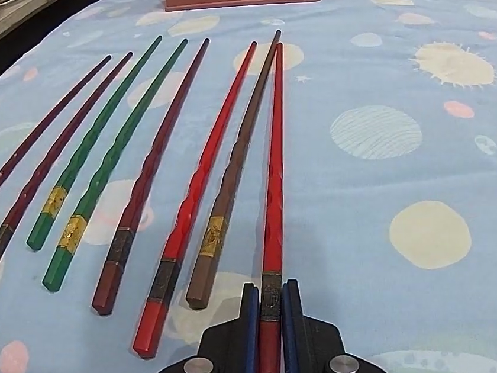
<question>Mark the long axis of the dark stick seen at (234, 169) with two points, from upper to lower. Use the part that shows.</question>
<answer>(279, 30) and (194, 309)</answer>
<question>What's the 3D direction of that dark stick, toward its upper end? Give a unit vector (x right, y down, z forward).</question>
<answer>x=0.18, y=-0.71, z=0.68</answer>
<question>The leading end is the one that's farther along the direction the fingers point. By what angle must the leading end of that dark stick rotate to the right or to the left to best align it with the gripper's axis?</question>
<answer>Turn it 9 degrees left.</answer>
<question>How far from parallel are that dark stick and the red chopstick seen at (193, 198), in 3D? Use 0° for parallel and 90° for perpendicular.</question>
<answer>1 degree.</answer>
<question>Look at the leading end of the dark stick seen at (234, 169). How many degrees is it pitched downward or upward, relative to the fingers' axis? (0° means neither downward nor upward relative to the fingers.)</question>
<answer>34 degrees up.</answer>
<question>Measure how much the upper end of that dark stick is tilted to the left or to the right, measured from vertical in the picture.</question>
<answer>17 degrees right.</answer>
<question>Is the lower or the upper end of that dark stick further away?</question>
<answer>Upper.</answer>
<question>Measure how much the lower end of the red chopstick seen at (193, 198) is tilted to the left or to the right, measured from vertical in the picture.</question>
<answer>20 degrees left.</answer>
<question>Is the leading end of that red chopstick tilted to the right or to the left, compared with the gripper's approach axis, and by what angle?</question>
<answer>9 degrees right.</answer>
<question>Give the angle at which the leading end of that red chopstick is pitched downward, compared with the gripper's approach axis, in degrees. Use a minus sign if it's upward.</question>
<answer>-34</answer>
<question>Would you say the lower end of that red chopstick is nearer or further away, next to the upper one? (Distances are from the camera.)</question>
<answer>Nearer.</answer>
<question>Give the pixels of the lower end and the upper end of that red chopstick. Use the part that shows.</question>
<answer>(142, 357) and (254, 42)</answer>
